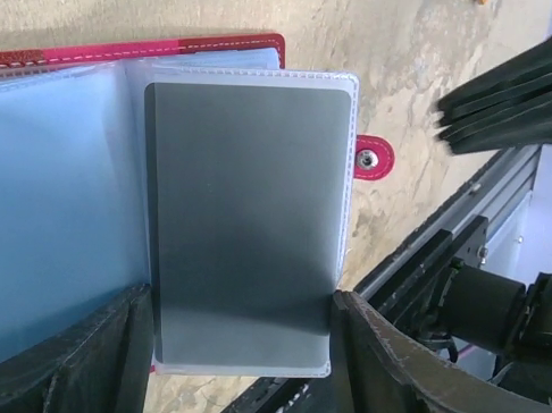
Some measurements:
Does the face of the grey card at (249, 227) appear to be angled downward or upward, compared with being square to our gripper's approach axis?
upward
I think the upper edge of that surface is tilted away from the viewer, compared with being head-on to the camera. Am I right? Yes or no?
no
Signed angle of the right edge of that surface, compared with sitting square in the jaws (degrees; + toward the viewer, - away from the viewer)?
0
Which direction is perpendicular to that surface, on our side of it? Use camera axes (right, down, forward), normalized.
x=0.02, y=0.27, z=-0.96
